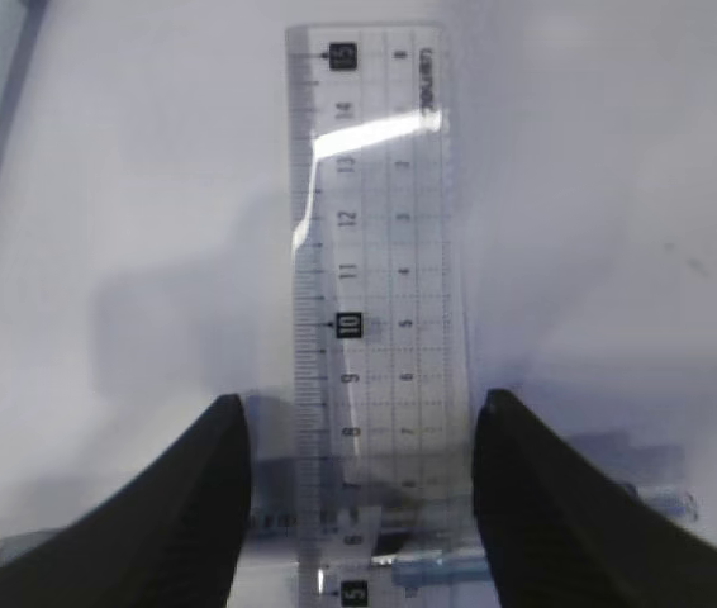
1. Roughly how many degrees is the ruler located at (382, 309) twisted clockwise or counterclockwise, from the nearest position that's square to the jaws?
Counterclockwise by 2°
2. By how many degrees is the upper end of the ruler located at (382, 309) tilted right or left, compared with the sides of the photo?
Left by 2°
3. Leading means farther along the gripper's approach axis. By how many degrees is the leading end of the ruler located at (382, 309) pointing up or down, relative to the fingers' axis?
Up by 70°
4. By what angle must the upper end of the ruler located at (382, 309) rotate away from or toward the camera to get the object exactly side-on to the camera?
Turn it away from the camera by 8°
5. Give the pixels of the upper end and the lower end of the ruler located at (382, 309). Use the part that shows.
(373, 25) and (392, 607)
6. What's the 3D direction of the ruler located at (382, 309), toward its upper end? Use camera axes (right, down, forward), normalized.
[-0.04, -0.99, -0.11]
